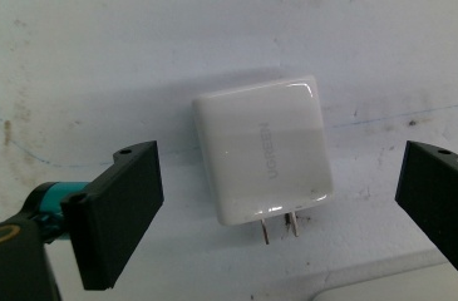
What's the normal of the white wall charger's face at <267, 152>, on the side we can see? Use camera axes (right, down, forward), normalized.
(-0.01, 0.09, -1.00)
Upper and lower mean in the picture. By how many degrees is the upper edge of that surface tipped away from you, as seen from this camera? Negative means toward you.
-5
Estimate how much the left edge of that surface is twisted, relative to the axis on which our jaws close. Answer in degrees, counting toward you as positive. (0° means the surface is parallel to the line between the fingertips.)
5
